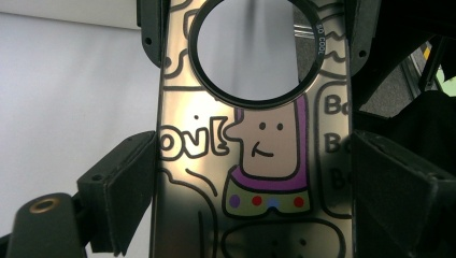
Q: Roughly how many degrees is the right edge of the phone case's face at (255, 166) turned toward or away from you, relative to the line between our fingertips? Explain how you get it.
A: Normal (right, down, forward): (-0.02, -0.15, -0.99)
Line between the fingertips: (1.00, 0.00, 0.00)
Result: 1° toward me
